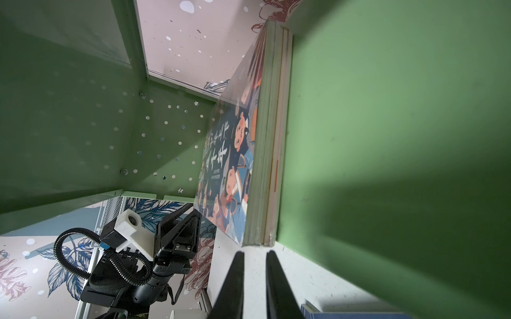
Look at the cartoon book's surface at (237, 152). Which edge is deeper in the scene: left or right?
Left
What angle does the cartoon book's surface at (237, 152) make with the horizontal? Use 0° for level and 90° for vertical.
4 degrees
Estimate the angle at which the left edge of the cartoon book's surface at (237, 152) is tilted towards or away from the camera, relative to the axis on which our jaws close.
64 degrees away
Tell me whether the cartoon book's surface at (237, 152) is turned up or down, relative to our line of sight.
Up
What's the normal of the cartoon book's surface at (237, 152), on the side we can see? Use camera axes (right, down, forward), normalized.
(-0.89, -0.18, -0.42)
